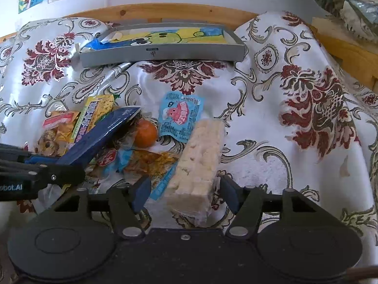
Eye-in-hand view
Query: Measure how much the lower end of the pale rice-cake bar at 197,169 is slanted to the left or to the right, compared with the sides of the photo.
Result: left by 19°
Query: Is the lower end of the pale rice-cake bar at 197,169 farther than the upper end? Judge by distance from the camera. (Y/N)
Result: N
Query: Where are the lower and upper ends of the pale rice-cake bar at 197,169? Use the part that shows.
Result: 179,221 and 214,117
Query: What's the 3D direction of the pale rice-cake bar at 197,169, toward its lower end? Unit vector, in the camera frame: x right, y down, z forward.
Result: x=-0.27, y=0.61, z=-0.74
